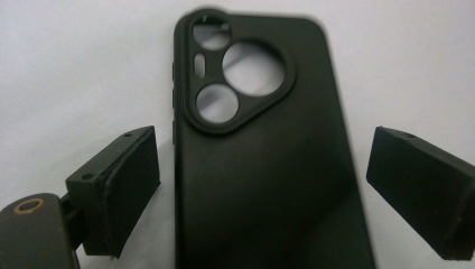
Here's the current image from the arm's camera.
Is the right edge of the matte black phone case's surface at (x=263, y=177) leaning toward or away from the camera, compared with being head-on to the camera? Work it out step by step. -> Normal (right, down, forward): x=0.13, y=-0.25, z=-0.96
Result: Away
